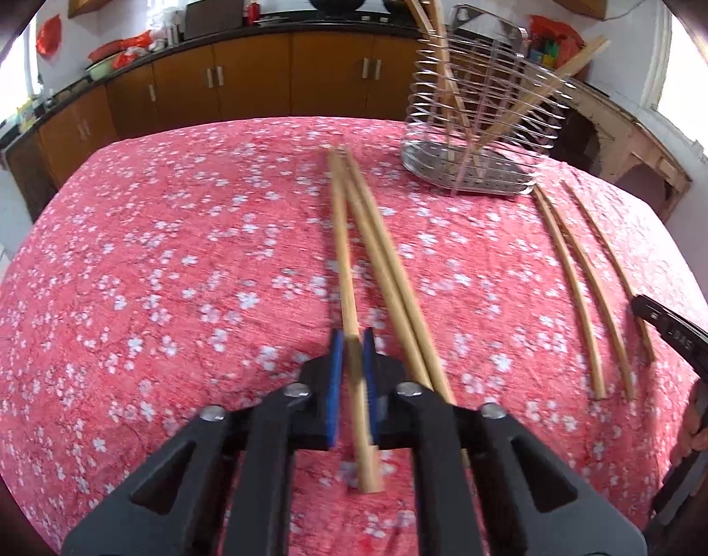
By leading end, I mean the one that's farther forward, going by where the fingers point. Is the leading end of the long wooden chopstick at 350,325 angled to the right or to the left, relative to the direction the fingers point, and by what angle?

6 degrees left.

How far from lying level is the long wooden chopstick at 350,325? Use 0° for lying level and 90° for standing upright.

0 degrees.

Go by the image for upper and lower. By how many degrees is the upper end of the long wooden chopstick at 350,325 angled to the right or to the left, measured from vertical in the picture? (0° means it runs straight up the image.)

6 degrees left.

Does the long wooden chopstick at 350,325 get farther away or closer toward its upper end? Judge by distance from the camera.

Farther away.

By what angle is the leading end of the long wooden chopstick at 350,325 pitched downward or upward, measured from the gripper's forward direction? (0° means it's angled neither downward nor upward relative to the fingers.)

36 degrees up.

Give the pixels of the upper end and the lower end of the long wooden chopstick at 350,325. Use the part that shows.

334,154 and 368,492

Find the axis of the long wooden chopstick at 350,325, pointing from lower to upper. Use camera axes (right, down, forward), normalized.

[-0.10, -0.80, 0.59]

